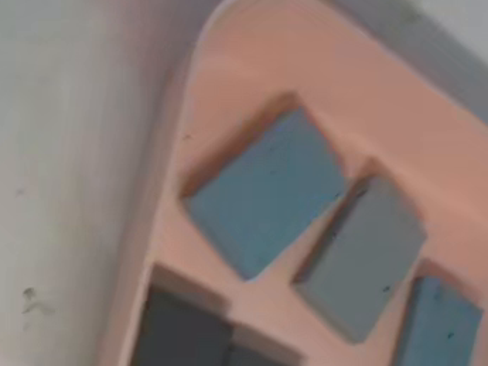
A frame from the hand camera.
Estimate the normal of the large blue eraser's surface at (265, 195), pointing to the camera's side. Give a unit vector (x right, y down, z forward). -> [0.39, -0.16, -0.91]
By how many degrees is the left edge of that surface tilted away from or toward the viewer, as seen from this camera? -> 24 degrees toward the viewer
